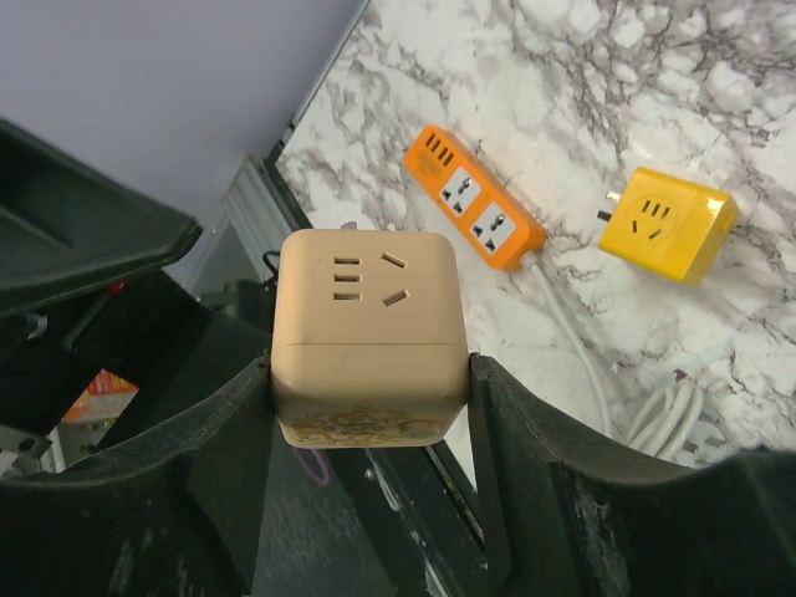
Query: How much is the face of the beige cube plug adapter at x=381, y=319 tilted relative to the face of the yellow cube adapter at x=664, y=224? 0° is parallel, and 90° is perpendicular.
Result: 50 degrees
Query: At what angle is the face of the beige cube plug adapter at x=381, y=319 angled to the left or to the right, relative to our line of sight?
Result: 3 degrees right
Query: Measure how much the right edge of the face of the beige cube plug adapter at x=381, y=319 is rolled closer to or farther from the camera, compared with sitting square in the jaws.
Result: 6 degrees farther
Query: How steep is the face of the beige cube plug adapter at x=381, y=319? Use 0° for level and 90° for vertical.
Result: 51 degrees
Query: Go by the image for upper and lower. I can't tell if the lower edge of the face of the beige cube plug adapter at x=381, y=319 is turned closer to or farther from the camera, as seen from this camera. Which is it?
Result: Closer
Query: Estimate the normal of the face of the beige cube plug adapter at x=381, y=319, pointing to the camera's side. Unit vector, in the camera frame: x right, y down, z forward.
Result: (0.08, -0.47, -0.88)
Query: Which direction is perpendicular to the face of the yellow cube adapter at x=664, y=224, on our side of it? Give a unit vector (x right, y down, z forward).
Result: (-0.64, -0.04, -0.76)
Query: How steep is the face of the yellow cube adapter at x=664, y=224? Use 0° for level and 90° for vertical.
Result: 0 degrees
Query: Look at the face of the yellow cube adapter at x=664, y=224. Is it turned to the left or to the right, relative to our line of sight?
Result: Left
